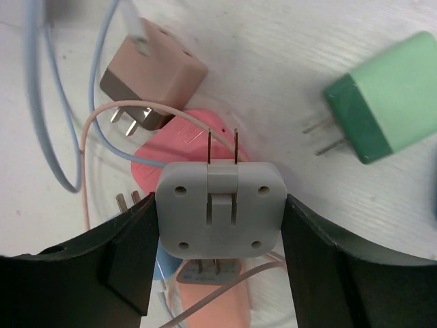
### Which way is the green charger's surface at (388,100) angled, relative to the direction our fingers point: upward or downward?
upward

